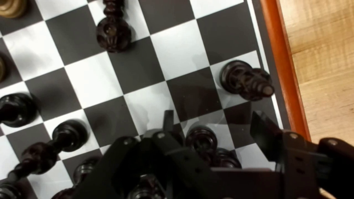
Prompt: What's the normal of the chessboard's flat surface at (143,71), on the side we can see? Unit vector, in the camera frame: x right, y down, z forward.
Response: x=-0.04, y=0.20, z=-0.98

